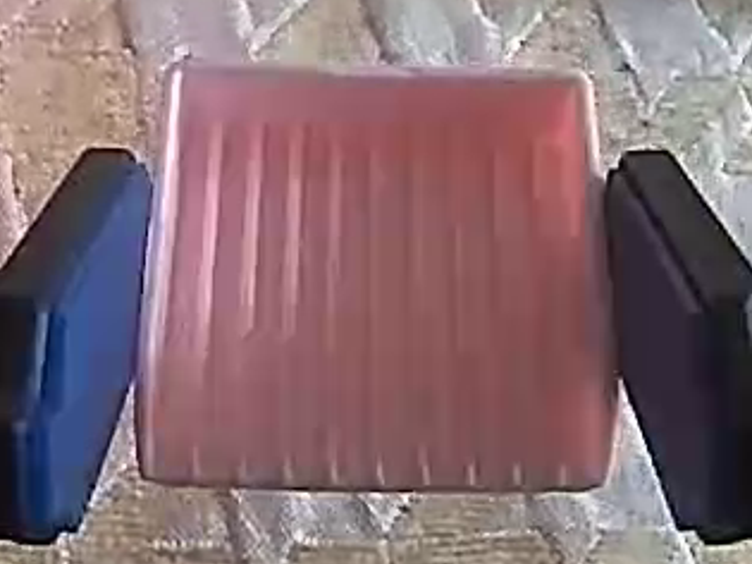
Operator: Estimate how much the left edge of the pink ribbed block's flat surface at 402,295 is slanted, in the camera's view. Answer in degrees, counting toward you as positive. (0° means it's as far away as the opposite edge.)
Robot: 6
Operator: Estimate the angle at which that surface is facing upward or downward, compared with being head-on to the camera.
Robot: Up by 21°.
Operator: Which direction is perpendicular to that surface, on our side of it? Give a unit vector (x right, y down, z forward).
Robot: (0.08, -0.36, -0.93)
